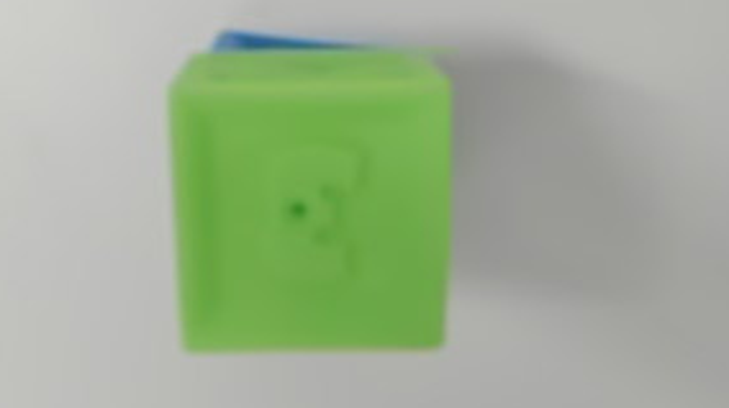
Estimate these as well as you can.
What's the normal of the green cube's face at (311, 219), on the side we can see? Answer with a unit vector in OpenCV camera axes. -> (0.07, 0.19, -0.98)
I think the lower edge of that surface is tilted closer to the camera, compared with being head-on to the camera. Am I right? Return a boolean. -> False
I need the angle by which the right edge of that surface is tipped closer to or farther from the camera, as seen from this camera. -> Farther by 2 deg
